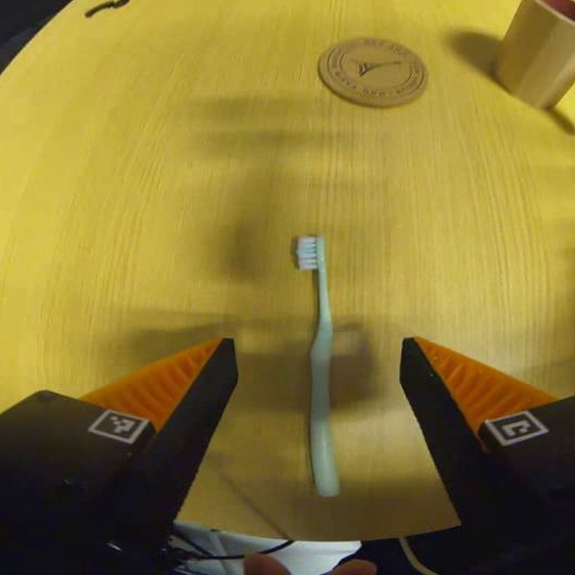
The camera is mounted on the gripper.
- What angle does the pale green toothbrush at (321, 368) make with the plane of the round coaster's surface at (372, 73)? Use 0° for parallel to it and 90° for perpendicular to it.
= 1°
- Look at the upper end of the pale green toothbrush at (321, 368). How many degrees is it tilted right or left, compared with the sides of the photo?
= 0°
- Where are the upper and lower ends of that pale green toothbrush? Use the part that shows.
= (321, 234) and (321, 497)
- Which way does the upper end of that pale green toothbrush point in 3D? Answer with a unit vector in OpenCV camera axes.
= (0.03, -0.99, 0.16)
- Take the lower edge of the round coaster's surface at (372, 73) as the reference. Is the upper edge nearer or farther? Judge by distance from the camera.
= Farther
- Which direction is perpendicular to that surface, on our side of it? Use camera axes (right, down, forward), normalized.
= (-0.07, -0.14, -0.99)
